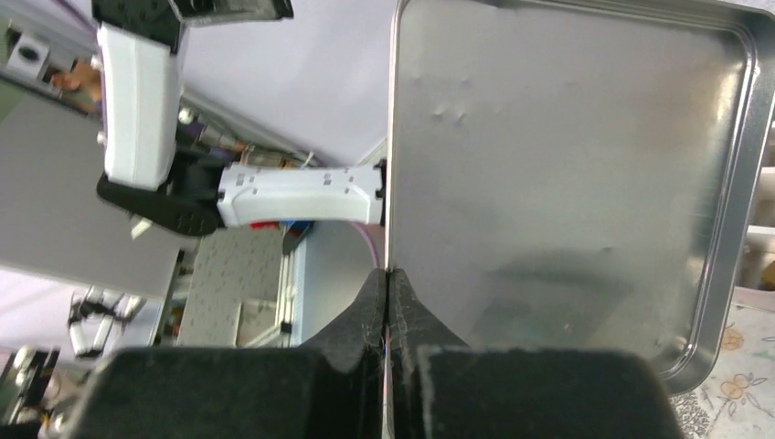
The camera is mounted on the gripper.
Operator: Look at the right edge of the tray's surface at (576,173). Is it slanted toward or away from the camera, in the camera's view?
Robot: Away.
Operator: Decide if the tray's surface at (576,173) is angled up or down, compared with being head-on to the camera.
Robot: Down.
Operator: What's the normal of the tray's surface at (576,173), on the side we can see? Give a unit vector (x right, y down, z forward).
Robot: x=0.07, y=0.23, z=-0.97
